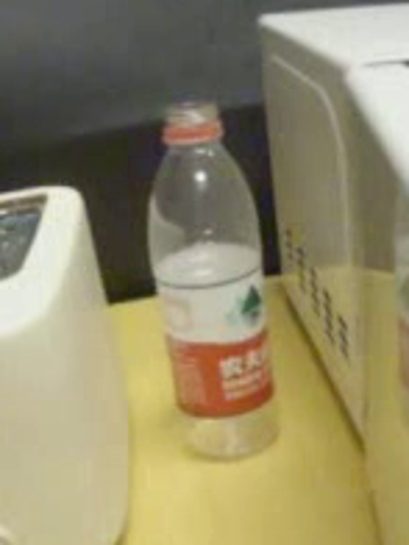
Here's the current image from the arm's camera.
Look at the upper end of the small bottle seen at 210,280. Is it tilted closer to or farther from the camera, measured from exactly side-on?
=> Closer.
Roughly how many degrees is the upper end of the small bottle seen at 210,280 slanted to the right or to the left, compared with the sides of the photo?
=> 6 degrees left.
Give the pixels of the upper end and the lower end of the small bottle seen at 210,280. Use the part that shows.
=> 192,102 and 233,458
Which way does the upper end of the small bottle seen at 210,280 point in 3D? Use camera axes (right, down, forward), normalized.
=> (-0.11, -0.98, -0.15)
